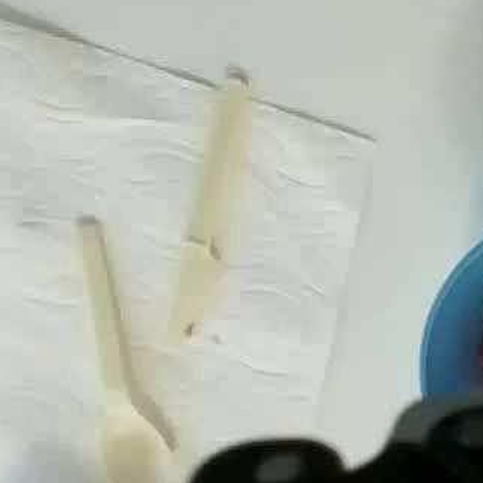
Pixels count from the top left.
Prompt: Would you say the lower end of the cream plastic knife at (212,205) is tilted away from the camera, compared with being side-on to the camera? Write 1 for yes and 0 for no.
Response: 1

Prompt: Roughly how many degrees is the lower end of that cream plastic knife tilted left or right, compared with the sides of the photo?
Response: 12° left

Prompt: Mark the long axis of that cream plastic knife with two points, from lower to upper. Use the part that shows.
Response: (184,340) and (240,72)

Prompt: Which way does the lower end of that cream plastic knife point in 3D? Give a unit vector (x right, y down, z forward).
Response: [-0.17, 0.81, 0.55]

